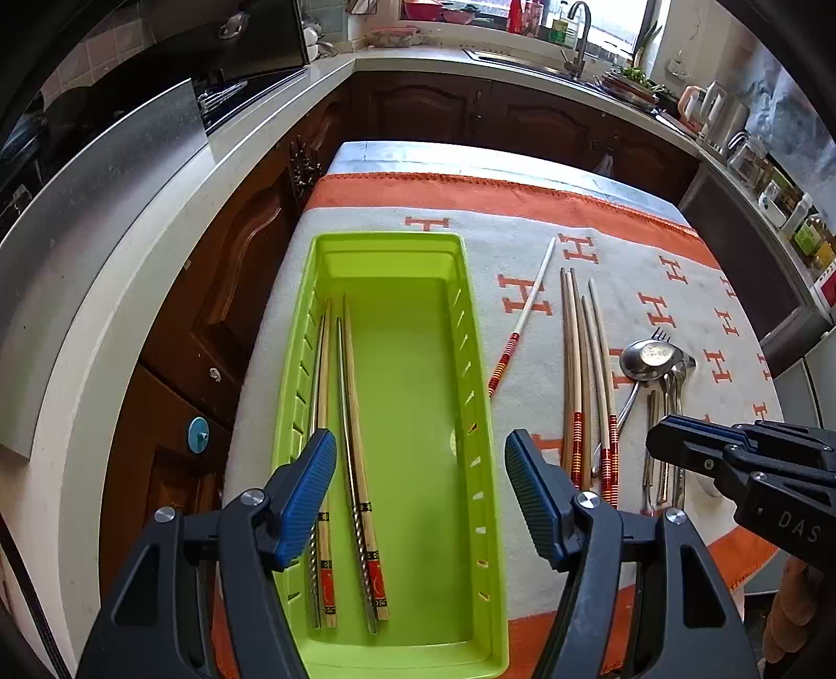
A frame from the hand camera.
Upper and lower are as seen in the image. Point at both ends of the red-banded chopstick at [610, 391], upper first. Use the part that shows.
[590, 278] and [613, 507]

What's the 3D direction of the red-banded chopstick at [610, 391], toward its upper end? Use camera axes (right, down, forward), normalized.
(0.19, -0.81, 0.56)

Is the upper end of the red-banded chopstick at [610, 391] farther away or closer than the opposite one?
farther away

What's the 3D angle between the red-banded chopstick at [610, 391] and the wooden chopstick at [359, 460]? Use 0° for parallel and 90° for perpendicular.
20°

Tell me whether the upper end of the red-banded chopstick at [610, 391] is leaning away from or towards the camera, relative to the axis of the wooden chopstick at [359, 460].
away from the camera

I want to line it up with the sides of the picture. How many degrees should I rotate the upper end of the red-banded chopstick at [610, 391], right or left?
turn it right by 6°

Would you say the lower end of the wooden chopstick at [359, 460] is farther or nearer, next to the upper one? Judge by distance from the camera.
nearer

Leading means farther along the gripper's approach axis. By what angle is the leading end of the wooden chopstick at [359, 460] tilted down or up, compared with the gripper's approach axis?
up by 46°

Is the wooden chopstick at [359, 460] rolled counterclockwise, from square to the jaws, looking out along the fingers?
yes

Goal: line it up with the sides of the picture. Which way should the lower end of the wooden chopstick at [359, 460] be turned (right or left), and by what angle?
turn it left by 7°

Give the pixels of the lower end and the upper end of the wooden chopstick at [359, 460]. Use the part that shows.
[384, 619] and [346, 297]

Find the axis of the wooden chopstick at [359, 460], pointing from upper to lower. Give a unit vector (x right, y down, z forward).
(0.16, 0.84, -0.52)

